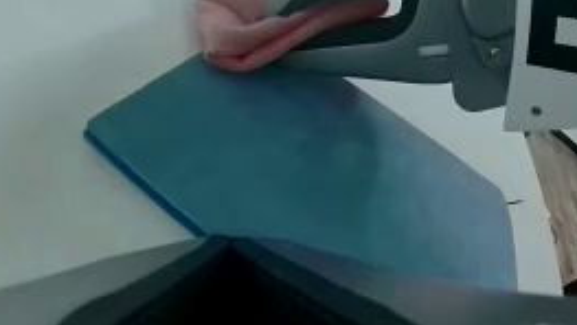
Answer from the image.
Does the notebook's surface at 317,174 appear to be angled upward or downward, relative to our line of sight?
upward
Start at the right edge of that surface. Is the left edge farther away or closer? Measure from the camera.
closer
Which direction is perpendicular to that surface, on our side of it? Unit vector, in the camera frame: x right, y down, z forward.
x=0.46, y=-0.55, z=-0.70
